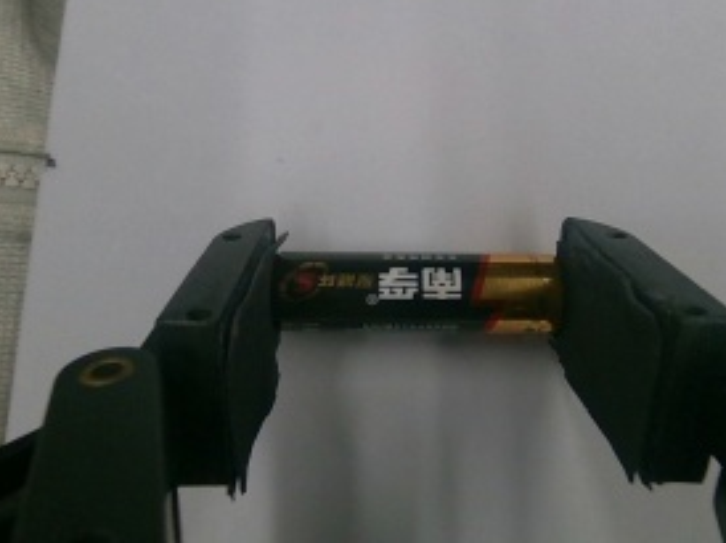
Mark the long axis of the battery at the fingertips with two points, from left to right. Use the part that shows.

(274, 291) and (560, 297)

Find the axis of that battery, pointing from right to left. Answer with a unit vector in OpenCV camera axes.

(-1.00, -0.02, 0.00)

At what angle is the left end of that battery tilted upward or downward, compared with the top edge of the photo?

upward by 1 deg

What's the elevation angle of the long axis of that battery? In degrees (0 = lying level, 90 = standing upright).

2 deg

